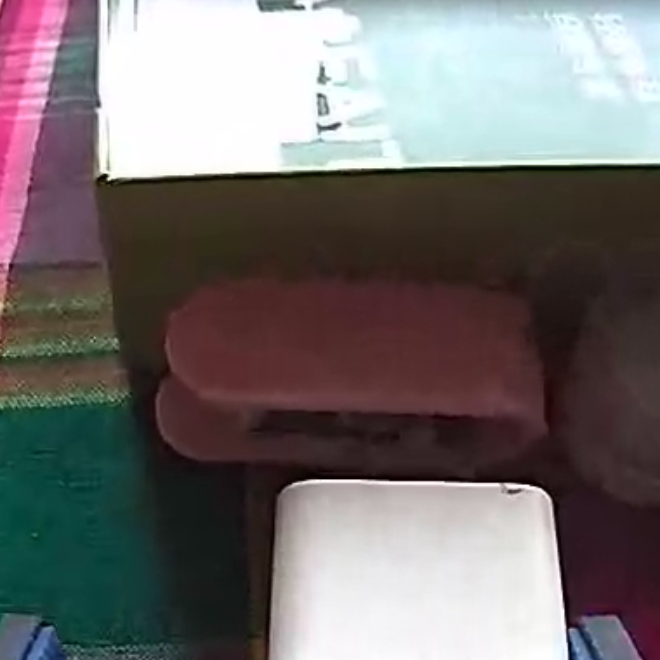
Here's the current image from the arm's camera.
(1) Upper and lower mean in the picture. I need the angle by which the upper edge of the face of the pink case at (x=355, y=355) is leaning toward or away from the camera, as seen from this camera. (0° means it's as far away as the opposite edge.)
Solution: away from the camera by 32°
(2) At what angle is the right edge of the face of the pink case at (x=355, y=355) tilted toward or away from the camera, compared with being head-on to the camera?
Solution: away from the camera by 10°
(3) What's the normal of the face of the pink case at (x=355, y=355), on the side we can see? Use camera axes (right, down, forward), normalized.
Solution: (0.13, -0.55, -0.83)
